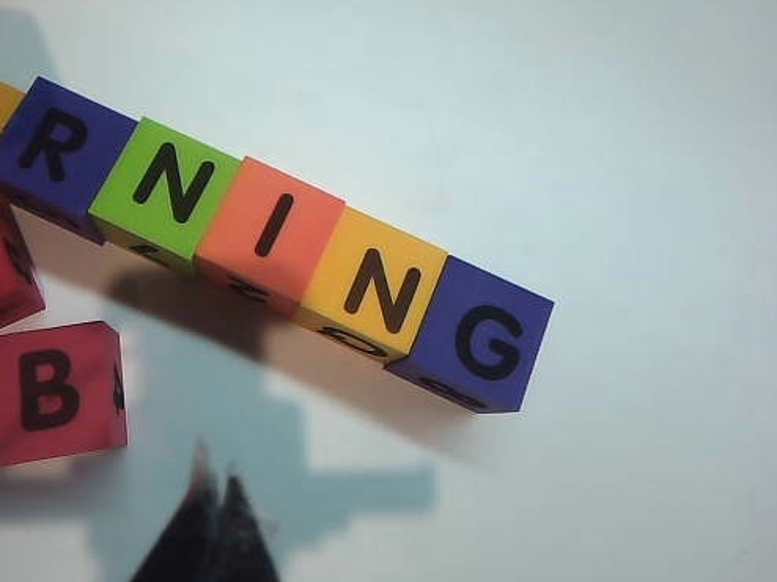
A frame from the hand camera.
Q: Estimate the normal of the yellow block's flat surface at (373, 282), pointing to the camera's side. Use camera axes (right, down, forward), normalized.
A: [0.23, -0.16, -0.96]
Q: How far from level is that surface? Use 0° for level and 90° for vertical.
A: 0°
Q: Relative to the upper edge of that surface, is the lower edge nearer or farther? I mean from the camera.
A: Nearer
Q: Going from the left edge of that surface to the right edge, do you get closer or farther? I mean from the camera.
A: Farther
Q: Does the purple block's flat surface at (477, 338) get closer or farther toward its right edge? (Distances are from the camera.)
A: Farther
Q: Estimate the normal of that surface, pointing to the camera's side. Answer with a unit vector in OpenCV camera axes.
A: [0.22, -0.17, -0.96]
